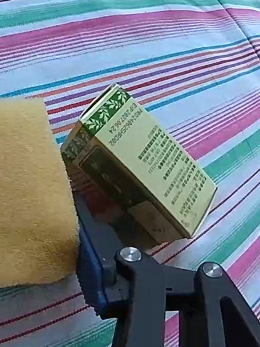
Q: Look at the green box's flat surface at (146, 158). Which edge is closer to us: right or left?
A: left
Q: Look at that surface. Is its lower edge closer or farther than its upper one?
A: closer
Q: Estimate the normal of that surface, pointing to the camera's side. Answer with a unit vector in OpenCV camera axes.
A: (0.48, -0.32, -0.82)
